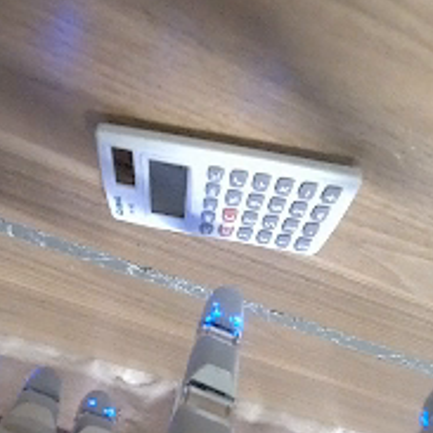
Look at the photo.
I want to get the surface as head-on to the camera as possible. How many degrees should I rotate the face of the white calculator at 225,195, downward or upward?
Turn it upward by 58 degrees.

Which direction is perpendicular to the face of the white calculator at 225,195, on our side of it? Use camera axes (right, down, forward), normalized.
[-0.15, 0.86, -0.49]

